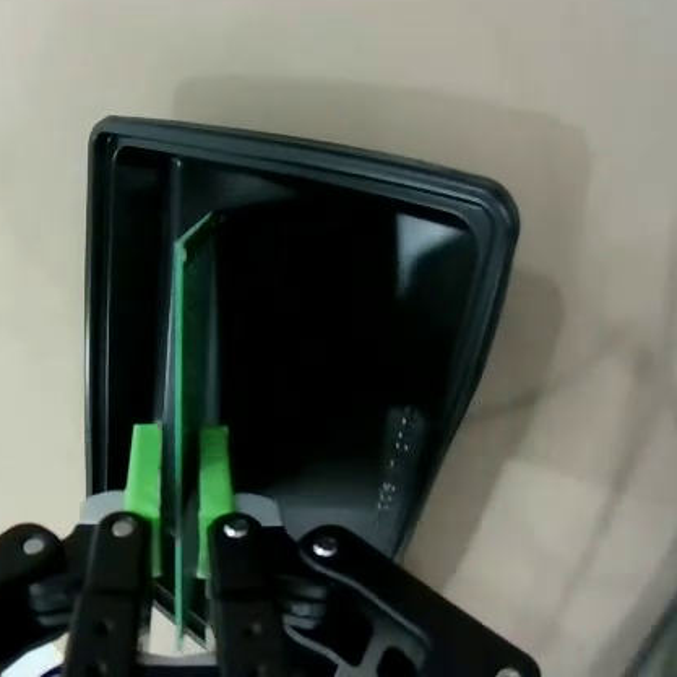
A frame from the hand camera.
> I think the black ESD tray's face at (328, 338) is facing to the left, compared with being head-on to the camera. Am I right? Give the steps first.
Normal (right, down, forward): x=-0.52, y=0.21, z=-0.83
Result: yes
